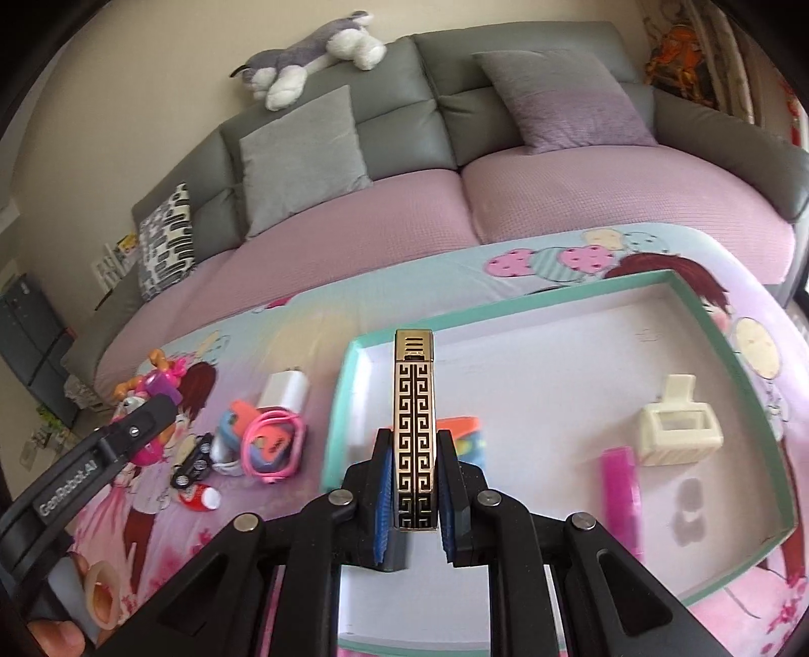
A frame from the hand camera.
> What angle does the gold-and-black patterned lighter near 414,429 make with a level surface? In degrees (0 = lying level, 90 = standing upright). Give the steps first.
Ends: lower 414,529; upper 415,329
Axis, upper to lower (right, down, forward): x=-0.02, y=0.84, z=-0.54
Up: x=-0.34, y=-0.70, z=-0.63
Result: 14°
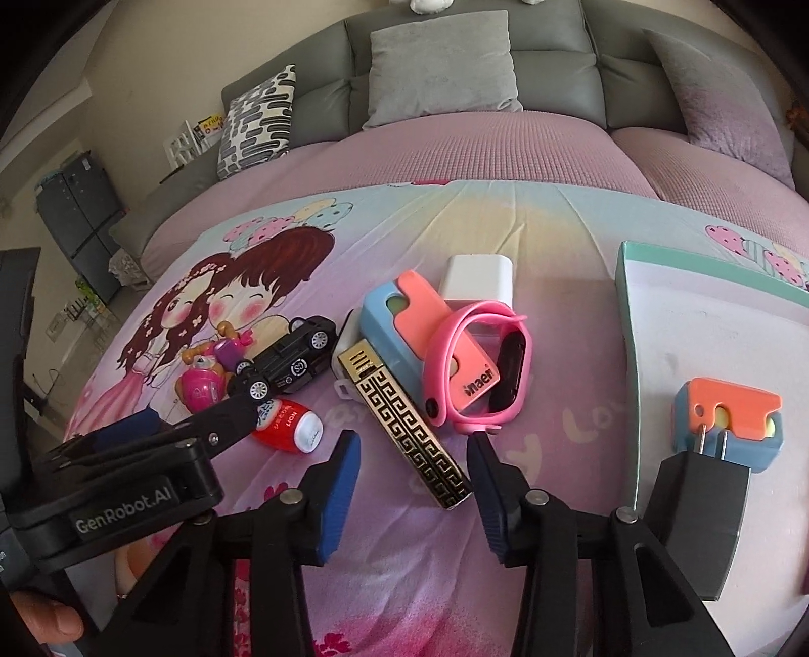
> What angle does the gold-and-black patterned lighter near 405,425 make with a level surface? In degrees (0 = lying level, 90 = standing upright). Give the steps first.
Ends: lower 462,501; upper 350,347
Axis, upper to lower (right, down, forward): x=0.58, y=0.73, z=-0.37
Up: x=-0.25, y=-0.65, z=-0.72
Result: 20°
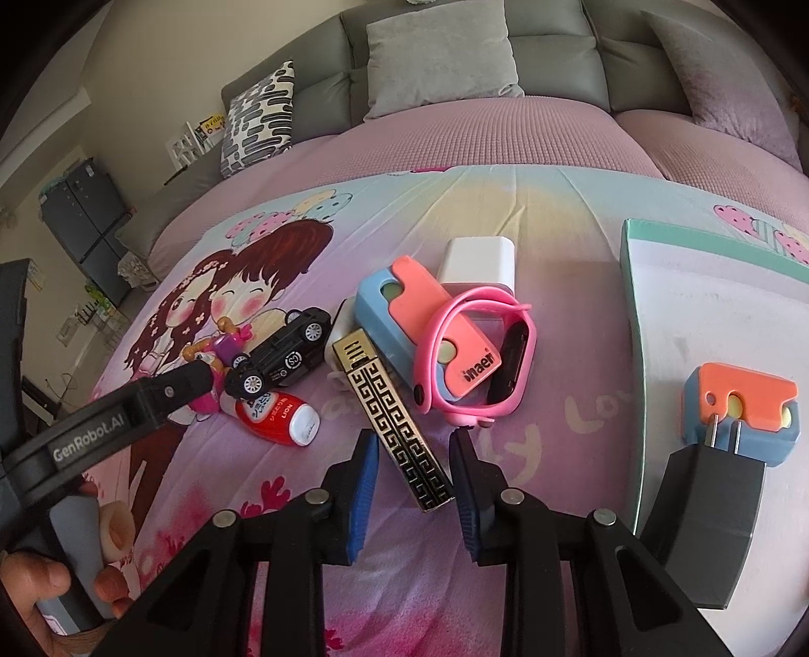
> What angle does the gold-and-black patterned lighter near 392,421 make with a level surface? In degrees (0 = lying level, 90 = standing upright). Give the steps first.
Ends: upper 346,335; lower 440,505
Axis, lower to upper (right, down, forward): x=-0.48, y=-0.80, z=0.37
Up: x=-0.29, y=-0.62, z=-0.73
Result: 21°
